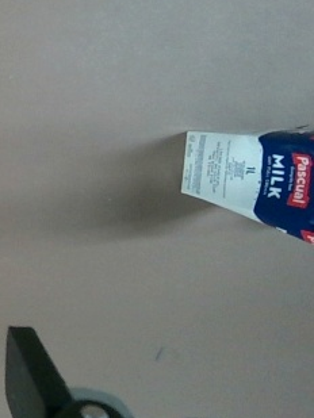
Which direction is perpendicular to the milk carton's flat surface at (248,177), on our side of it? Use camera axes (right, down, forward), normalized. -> [-0.84, -0.04, -0.54]
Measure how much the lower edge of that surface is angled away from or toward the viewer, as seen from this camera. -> 5 degrees toward the viewer
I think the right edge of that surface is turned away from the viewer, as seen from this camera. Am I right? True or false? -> false
